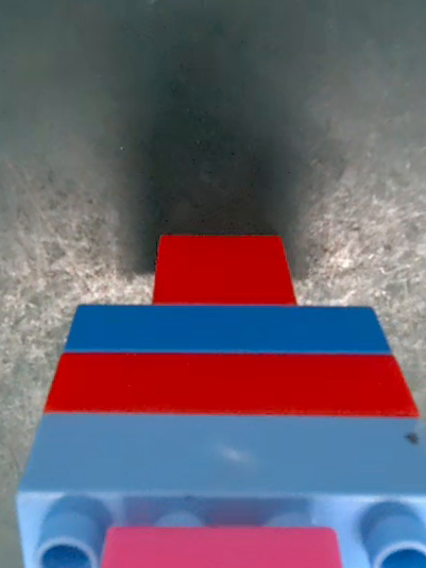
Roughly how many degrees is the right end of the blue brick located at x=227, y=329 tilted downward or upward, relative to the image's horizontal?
Down by 1 degree

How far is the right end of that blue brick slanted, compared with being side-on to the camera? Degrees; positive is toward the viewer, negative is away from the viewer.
-6

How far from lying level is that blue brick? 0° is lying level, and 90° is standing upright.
4 degrees

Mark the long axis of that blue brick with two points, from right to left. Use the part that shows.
x=390, y=332 and x=65, y=327

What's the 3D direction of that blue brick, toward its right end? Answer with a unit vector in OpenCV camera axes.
(1.00, 0.02, 0.08)

